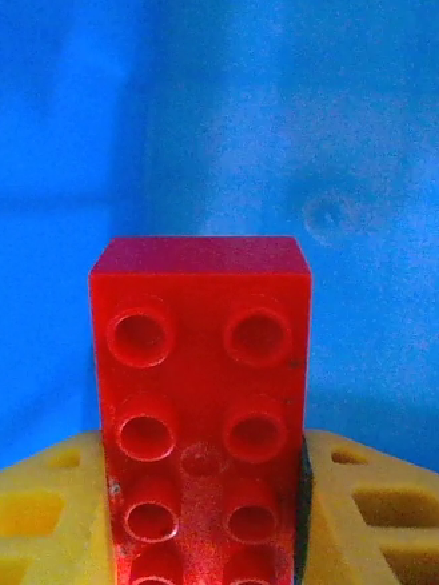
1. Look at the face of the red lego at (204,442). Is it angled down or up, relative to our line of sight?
Down.
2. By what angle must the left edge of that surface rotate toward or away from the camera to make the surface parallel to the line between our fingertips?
Turn it 1 degree toward the camera.
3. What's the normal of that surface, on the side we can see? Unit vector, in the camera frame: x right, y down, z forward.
x=0.01, y=0.30, z=-0.95
